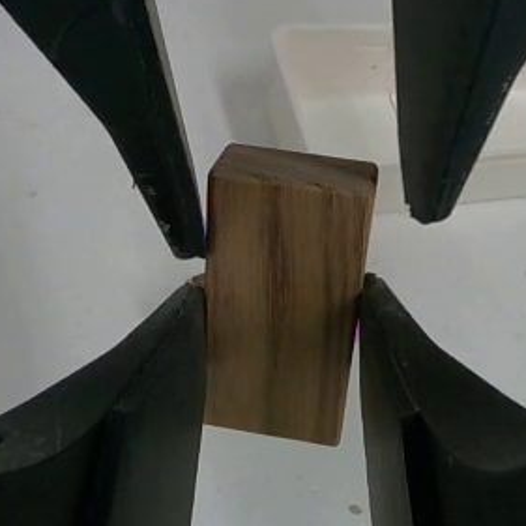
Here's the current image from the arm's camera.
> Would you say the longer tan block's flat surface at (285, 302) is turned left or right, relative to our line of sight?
left
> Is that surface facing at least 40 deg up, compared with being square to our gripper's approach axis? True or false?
false
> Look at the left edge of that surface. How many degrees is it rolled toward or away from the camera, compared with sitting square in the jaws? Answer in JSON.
{"direction": "away", "degrees": 7}
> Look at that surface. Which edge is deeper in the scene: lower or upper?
the lower edge
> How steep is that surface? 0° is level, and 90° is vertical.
62 deg
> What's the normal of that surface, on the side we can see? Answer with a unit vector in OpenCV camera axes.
(-0.17, 0.49, -0.86)
